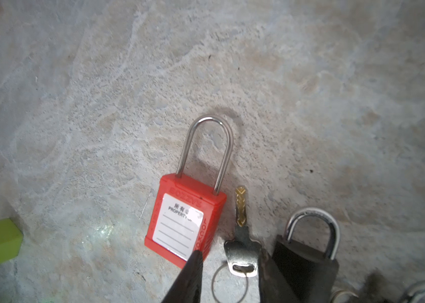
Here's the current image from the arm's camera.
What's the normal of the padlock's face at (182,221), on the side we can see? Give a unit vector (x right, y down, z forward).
[-0.37, 0.02, -0.93]
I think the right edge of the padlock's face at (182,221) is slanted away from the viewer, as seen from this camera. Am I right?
No.
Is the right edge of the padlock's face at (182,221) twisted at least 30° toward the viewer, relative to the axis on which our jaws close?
No.
